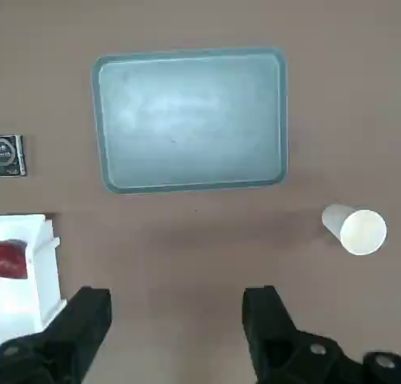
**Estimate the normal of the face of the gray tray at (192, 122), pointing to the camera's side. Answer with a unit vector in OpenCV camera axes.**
[0.03, 0.17, -0.98]

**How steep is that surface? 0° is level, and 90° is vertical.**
0°

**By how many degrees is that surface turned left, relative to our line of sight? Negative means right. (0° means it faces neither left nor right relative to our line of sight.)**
0

